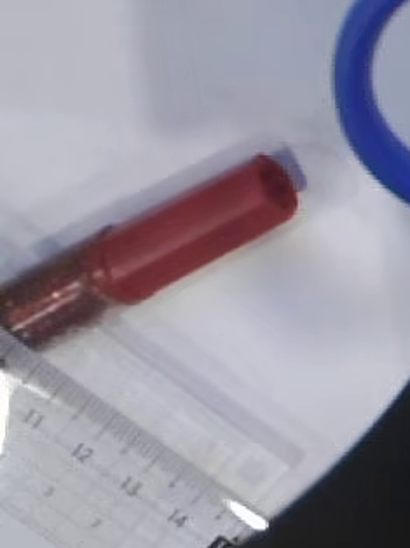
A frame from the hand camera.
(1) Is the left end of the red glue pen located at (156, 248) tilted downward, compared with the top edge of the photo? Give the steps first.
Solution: Ends: left (4, 329); right (290, 177)
Result: yes
